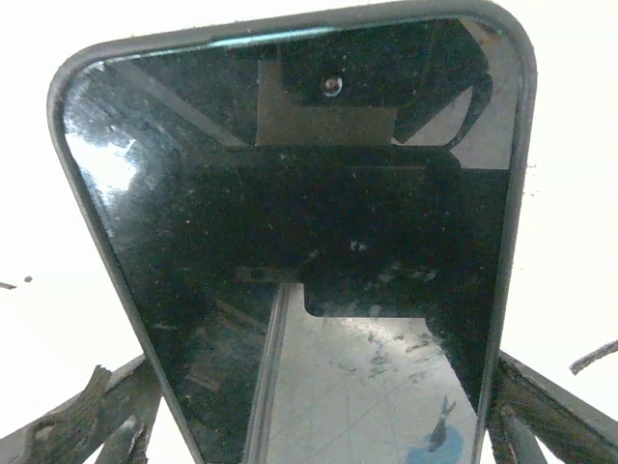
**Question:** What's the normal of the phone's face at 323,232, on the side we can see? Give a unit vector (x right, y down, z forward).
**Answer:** x=-0.05, y=0.42, z=-0.91

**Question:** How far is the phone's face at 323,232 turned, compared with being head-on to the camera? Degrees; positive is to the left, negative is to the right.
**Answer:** 1

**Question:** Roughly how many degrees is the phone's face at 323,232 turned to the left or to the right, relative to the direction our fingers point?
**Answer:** 2 deg left.

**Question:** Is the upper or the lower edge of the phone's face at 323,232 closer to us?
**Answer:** Upper.

